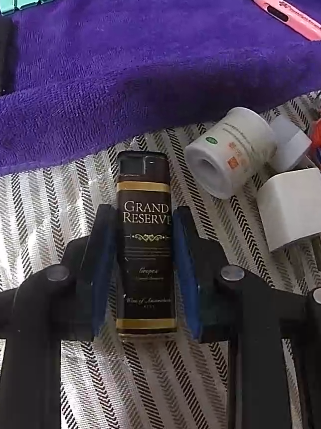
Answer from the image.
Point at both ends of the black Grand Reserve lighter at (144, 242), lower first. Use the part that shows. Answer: (148, 334) and (141, 150)
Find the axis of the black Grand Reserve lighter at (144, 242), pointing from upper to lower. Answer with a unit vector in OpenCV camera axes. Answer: x=0.06, y=0.97, z=-0.23
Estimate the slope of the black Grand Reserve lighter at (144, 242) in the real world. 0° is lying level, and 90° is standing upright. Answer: 2°.
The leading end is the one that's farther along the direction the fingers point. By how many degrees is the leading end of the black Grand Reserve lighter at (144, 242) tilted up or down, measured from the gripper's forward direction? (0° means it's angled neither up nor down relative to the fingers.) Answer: Up by 46°.
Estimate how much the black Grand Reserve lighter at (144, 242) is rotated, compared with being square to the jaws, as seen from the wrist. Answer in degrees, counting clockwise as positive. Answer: -3
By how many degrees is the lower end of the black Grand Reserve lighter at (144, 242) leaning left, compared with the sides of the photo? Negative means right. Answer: -2
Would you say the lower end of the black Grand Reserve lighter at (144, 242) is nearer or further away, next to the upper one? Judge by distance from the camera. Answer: Nearer.
